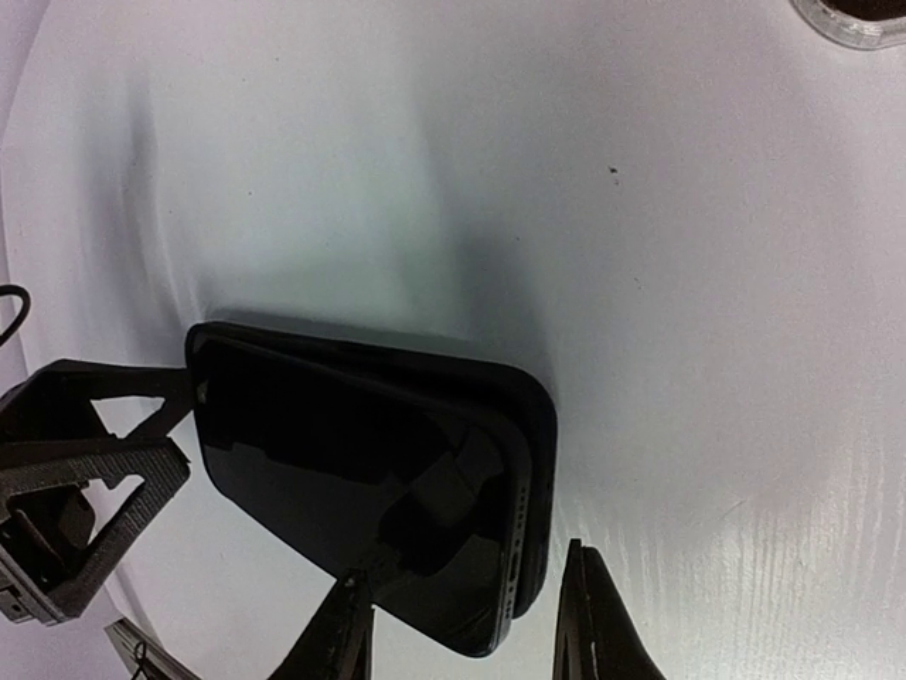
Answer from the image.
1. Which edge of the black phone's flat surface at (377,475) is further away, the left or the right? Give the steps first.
Normal (right, down, forward): (-0.57, 0.18, -0.80)
Result: the left edge
